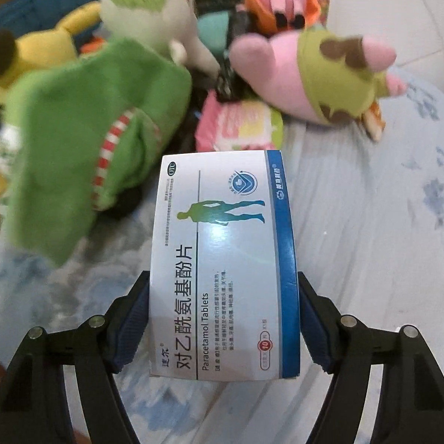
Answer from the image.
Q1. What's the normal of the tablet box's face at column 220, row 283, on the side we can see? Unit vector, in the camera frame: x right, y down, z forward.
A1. (-0.09, -0.34, -0.94)

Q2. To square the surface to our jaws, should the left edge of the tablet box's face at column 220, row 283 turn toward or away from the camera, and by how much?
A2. Turn it 5 degrees toward the camera

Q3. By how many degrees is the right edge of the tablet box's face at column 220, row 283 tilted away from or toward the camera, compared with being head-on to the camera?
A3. 6 degrees toward the camera

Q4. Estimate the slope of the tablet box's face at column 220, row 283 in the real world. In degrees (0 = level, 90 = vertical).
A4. 6 degrees

